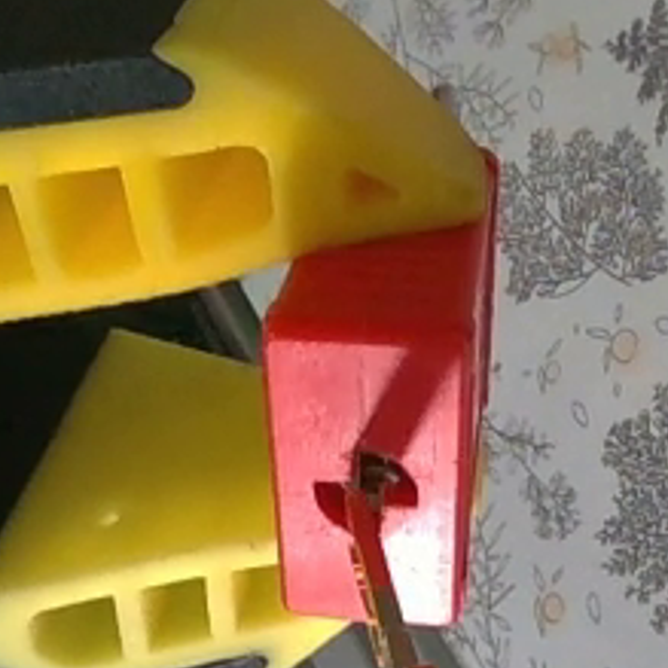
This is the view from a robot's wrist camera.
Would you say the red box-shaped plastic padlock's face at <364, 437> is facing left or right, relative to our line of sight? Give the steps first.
Normal (right, down, forward): [-0.15, 0.52, -0.84]
Result: Left.
